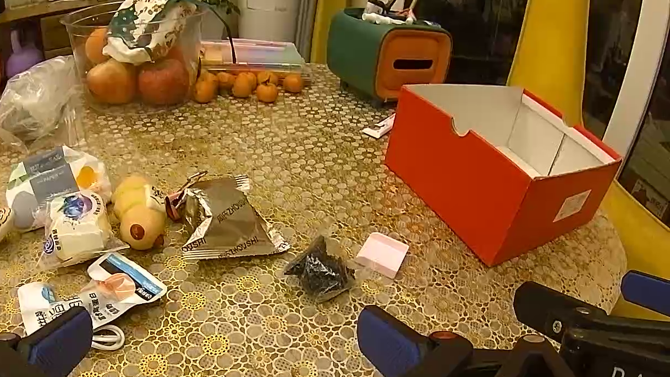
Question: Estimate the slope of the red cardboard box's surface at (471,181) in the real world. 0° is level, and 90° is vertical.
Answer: 89°

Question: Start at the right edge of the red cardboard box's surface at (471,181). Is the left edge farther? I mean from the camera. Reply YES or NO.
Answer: YES

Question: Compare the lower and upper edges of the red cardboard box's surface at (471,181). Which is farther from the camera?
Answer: The lower edge

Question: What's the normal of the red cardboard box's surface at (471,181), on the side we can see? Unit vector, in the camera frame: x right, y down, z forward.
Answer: (-0.85, 0.13, -0.50)

